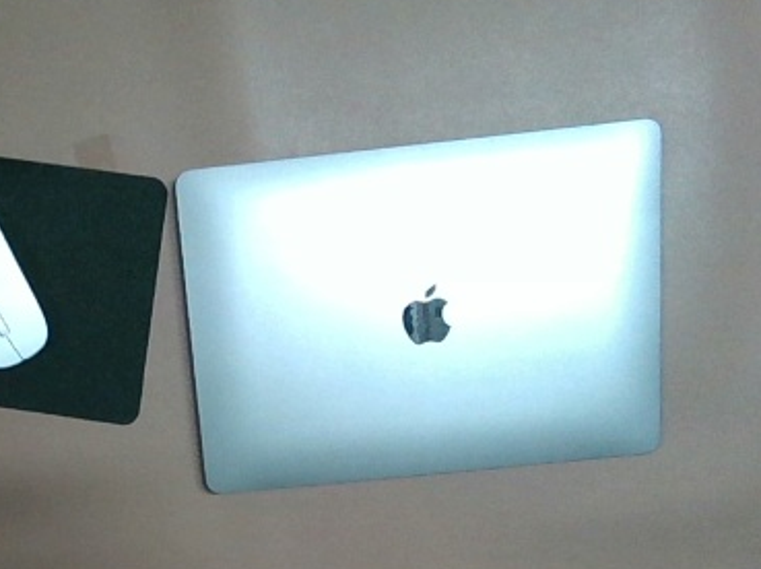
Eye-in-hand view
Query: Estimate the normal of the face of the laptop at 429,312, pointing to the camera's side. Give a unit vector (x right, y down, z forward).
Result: (0.21, -0.04, -0.98)
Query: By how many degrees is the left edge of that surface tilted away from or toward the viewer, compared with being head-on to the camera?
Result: toward by 16°
